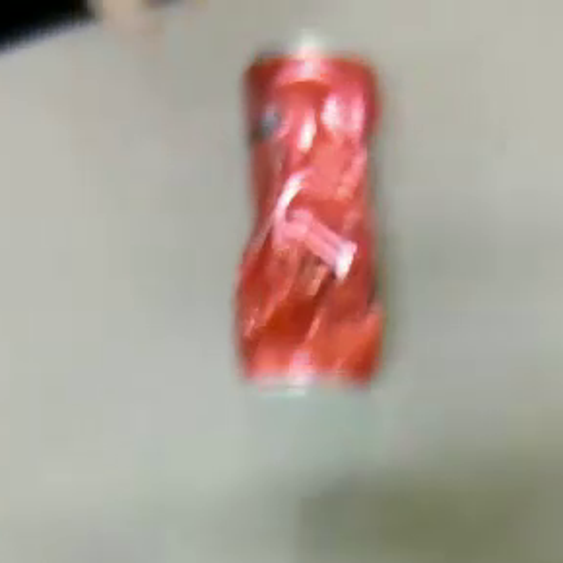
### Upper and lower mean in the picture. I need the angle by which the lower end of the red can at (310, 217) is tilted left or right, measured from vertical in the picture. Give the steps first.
Ends: lower (306, 385); upper (313, 49)
Result: left by 1 degree

